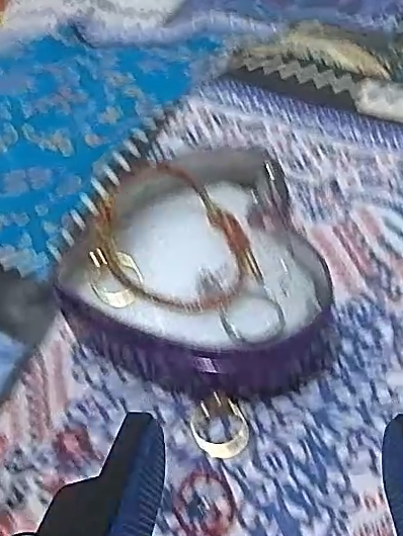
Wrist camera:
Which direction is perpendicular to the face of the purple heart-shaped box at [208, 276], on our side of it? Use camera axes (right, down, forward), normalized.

x=-0.10, y=-0.65, z=-0.75

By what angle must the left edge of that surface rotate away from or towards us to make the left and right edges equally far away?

Turn it 7 deg towards us

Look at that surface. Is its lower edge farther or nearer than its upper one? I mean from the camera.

Nearer

